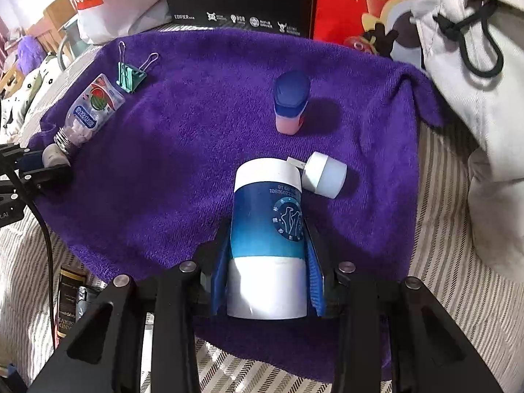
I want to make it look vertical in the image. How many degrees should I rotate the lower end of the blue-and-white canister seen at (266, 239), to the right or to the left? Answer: Turn it 2 deg right.
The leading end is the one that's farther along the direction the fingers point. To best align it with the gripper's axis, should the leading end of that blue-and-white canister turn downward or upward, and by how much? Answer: Turn it 45 deg down.
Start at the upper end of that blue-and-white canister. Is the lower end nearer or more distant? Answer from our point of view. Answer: Nearer.
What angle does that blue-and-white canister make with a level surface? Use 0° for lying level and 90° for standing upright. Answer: 4 deg.
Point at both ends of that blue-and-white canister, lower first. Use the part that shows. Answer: (264, 319) and (268, 158)
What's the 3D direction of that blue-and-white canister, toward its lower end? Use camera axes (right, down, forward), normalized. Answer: (-0.04, 0.92, -0.39)
